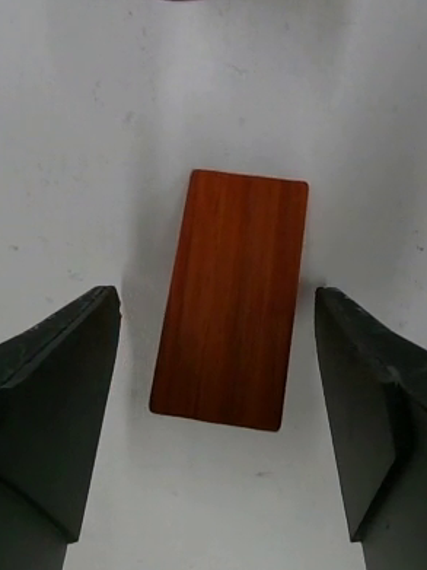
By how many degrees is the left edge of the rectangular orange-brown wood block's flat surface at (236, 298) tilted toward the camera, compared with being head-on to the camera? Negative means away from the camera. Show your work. Normal (right, down, forward): [-0.07, -0.20, -0.98]
Result: -2
